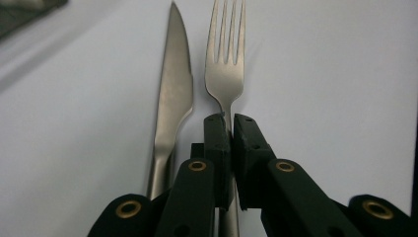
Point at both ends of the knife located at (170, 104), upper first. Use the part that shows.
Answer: (184, 5) and (158, 199)
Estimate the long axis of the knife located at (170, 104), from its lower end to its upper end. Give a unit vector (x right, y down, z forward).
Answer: x=0.03, y=-0.88, z=0.48
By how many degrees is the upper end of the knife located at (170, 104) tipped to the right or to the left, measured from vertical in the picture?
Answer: to the right by 8 degrees
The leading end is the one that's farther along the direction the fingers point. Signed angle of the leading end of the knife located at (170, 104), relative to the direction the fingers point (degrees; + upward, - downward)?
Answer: 44
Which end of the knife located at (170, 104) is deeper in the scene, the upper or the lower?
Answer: the upper end
